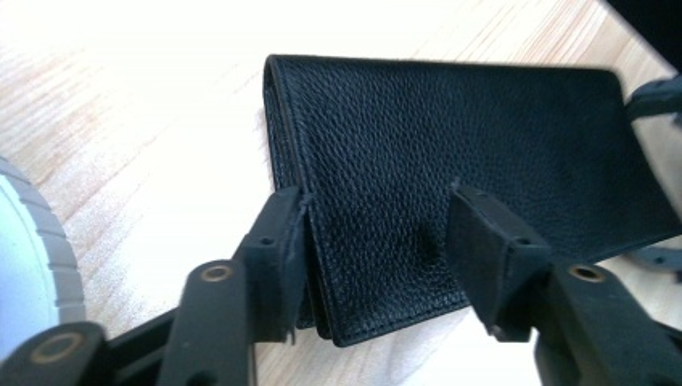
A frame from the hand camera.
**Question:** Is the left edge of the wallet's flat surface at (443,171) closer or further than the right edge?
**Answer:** Closer

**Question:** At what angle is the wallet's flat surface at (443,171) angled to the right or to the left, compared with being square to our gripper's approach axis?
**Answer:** 22° to the right

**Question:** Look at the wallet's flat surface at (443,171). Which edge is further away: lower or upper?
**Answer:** The upper edge

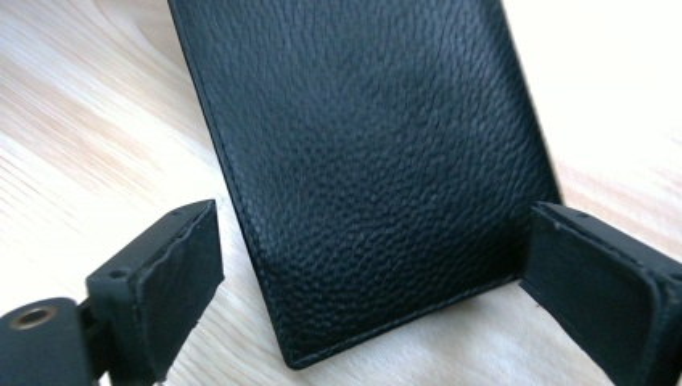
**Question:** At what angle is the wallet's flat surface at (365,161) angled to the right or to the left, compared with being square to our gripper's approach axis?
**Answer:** 3° to the right

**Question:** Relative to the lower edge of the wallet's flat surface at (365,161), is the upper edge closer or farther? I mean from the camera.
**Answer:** Farther

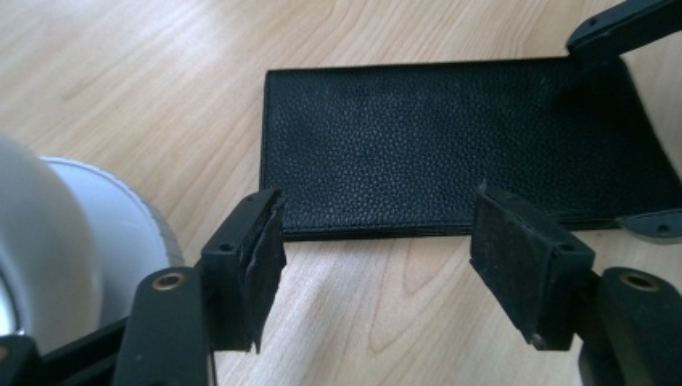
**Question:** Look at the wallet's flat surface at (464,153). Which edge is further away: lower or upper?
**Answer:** The upper edge

